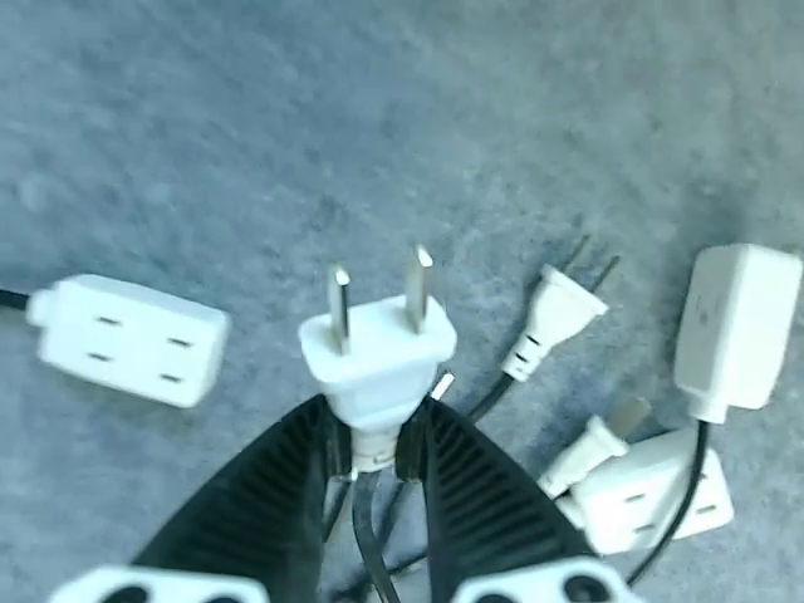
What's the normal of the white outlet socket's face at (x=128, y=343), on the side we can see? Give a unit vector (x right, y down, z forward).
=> (0.02, 0.18, -0.98)
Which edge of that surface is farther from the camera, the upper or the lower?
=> Lower.
